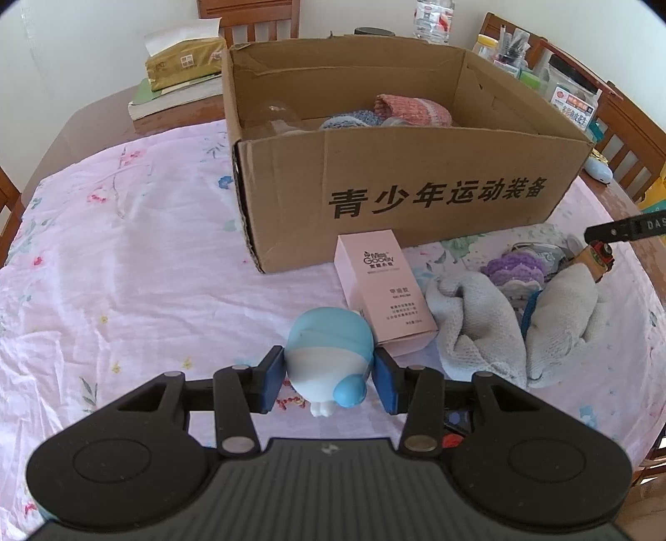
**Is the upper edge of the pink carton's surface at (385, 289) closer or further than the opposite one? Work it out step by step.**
Normal (right, down, forward): [0.08, -0.57, -0.81]
Result: Further

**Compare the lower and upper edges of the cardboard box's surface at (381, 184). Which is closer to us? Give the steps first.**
Normal (right, down, forward): [0.27, 0.81, -0.53]
Result: Upper

